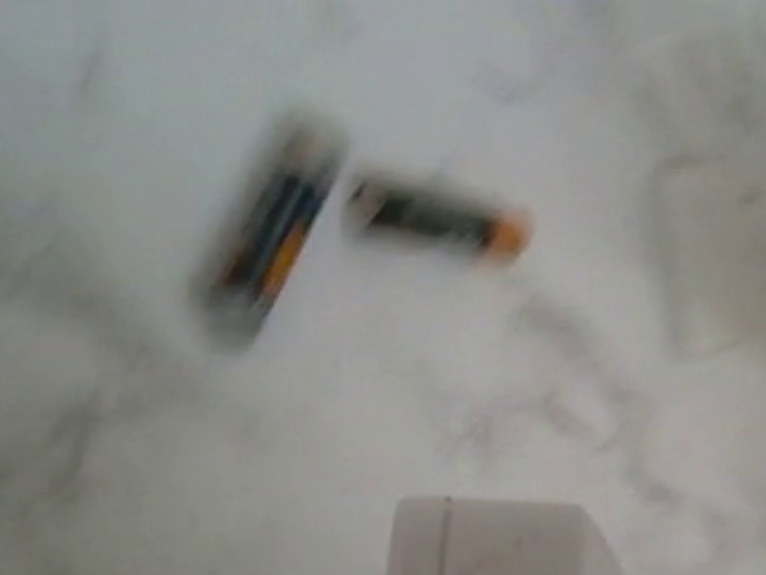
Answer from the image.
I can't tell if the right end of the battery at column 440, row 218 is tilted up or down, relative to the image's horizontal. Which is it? Down.
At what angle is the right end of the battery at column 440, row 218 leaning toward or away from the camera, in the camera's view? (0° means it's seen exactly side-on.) 40° away.
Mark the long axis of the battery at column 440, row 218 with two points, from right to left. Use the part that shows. column 528, row 240 and column 349, row 196
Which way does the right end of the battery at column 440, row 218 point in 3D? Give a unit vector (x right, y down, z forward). (0.79, 0.11, 0.60)
